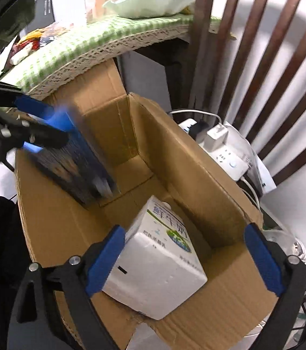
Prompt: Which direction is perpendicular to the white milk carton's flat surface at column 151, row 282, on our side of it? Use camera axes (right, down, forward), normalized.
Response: [-0.09, 0.01, -1.00]

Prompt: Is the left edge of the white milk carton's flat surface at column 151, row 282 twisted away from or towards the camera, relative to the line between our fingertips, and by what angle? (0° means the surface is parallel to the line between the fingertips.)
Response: 5° towards.

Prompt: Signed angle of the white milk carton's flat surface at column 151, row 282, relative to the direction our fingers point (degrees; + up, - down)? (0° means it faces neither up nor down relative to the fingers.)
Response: 12

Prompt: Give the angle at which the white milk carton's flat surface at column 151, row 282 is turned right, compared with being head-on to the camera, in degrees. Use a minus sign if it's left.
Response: -7

